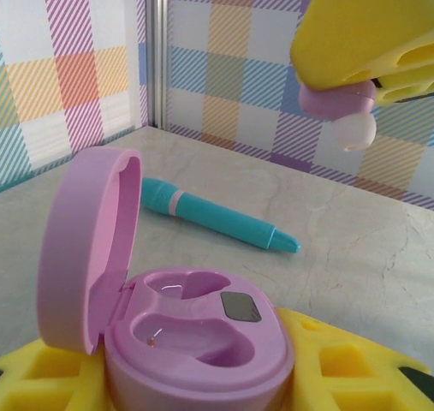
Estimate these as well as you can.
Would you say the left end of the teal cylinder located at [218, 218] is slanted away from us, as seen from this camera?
yes
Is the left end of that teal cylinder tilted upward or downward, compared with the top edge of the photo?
up
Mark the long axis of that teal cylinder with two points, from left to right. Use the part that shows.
[139, 188] and [299, 249]
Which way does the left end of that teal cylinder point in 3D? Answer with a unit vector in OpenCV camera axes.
[-0.91, -0.33, 0.23]
